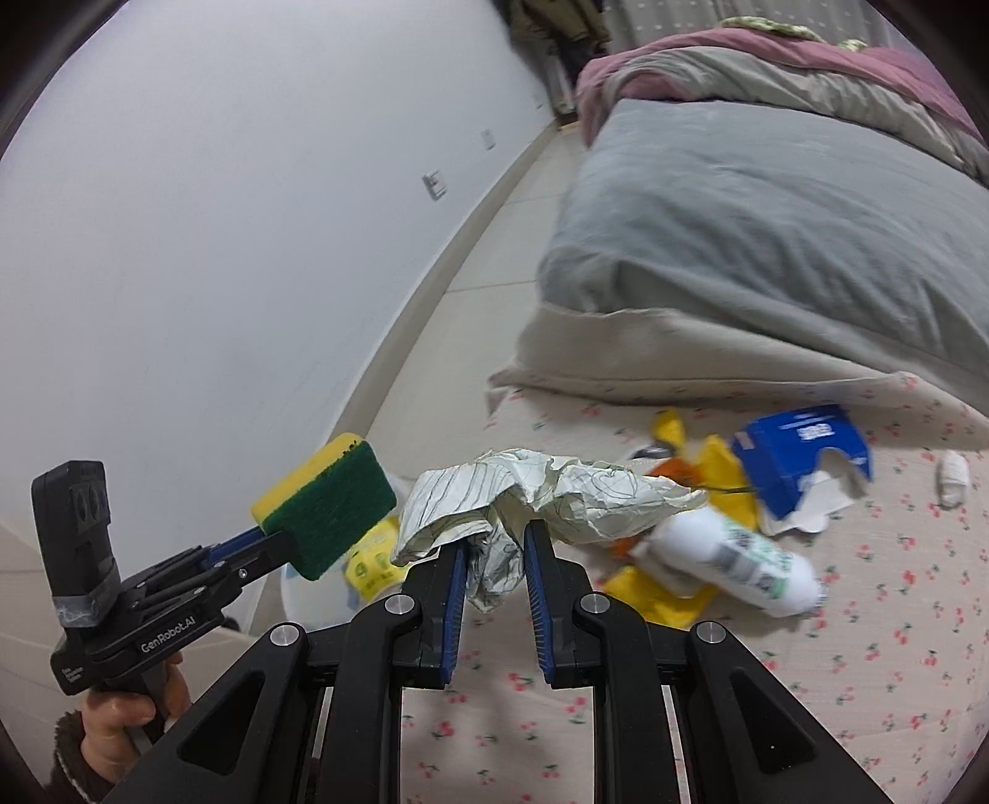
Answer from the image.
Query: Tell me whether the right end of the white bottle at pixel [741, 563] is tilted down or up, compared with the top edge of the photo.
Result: Down.
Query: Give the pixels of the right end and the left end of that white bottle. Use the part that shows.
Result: [824, 603] and [656, 521]
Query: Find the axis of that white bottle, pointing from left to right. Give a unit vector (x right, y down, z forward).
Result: [0.86, 0.39, -0.34]
